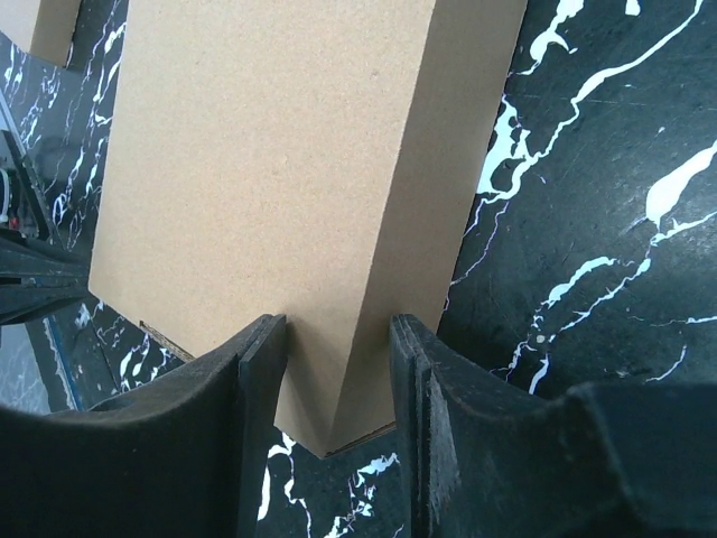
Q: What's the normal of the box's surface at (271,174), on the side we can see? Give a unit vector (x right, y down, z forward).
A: [-0.58, -0.03, -0.82]
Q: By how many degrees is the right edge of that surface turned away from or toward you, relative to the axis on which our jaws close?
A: 37 deg toward me.
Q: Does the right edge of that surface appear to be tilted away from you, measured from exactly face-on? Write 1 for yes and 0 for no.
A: 0
